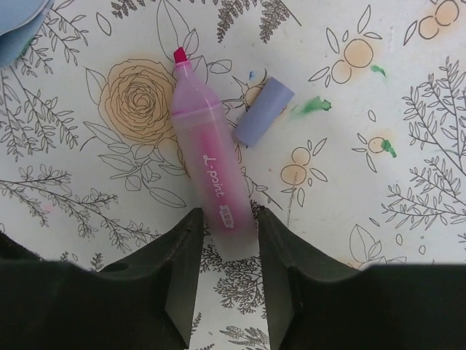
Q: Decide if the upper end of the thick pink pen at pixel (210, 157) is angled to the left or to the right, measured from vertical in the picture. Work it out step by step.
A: Ends: upper (176, 49); lower (241, 259)
Result: to the left
